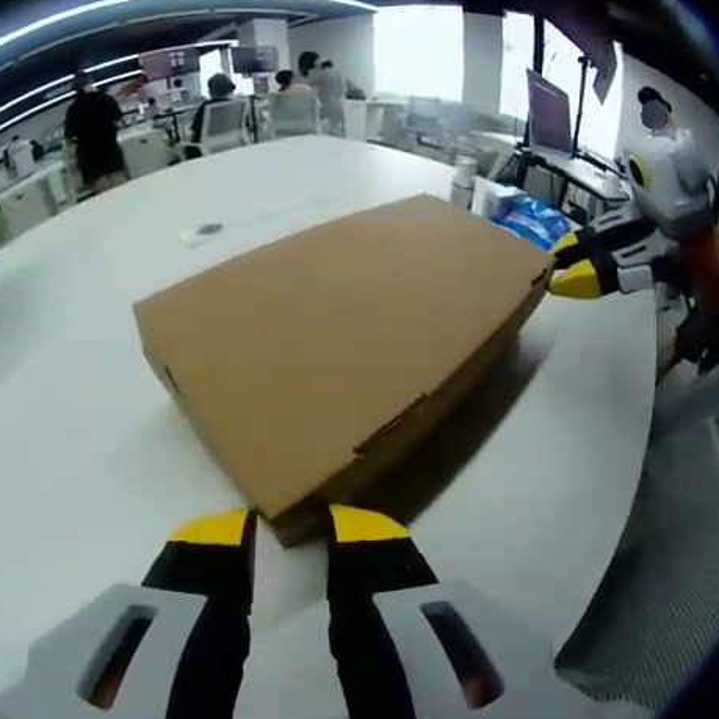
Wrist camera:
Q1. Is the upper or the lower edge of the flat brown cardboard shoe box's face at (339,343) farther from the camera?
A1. Upper

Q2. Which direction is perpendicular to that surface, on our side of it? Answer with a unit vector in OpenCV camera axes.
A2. (0.11, -0.66, -0.74)

